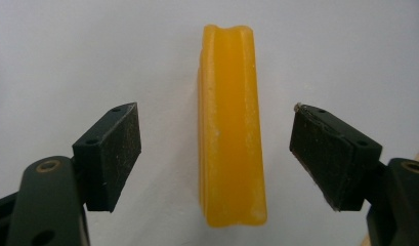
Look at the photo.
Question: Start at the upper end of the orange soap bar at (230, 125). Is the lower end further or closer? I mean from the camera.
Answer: Closer.

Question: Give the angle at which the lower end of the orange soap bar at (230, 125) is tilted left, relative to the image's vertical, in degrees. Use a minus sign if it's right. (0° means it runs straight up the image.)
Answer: -1

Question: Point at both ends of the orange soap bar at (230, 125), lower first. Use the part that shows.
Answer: (232, 227) and (228, 24)

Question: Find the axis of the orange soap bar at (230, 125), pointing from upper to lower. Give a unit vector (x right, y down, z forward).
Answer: (0.00, 0.97, -0.22)

